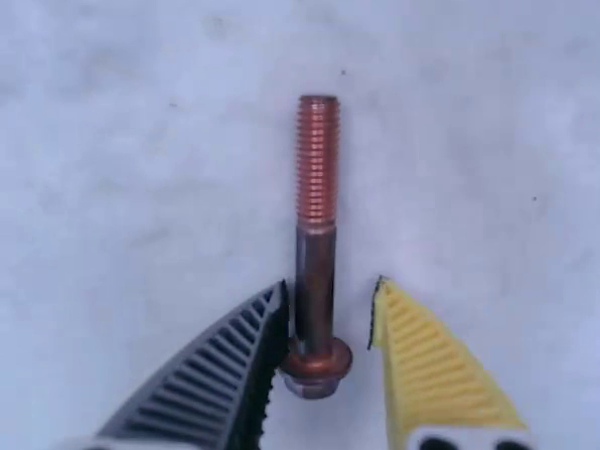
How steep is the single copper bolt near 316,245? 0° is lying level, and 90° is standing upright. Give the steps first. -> Ends: upper 317,96; lower 314,399
Axis, lower to upper (right, down, forward): x=0.00, y=-0.96, z=-0.27
Up: x=0.08, y=0.37, z=-0.92
Result: 7 degrees
